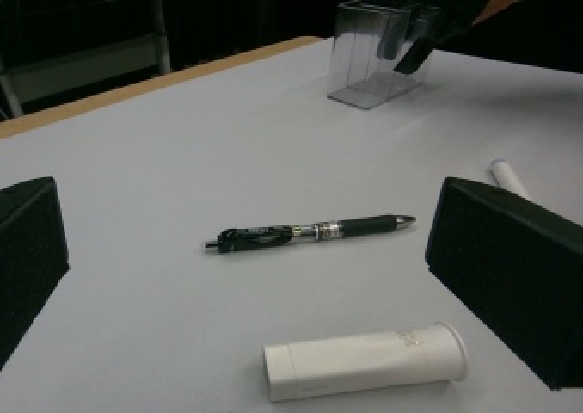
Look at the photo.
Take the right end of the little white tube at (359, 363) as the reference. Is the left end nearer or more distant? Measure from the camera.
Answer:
Nearer
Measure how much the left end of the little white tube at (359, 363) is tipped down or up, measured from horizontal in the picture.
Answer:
Down by 7 degrees
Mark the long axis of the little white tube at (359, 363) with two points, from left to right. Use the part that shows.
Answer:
(266, 374) and (465, 351)
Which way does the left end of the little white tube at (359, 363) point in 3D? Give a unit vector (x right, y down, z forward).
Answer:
[-0.98, 0.12, -0.17]
